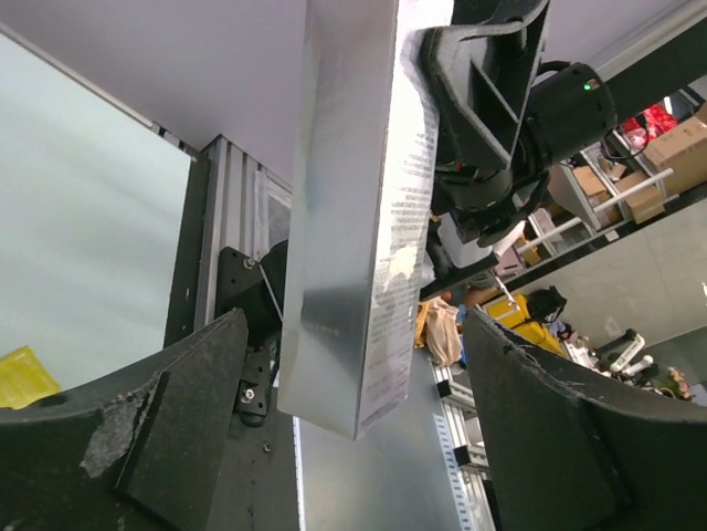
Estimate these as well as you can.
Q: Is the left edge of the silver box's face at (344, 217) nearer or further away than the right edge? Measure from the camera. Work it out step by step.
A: Normal (right, down, forward): x=-0.51, y=0.07, z=-0.86
Result: further away
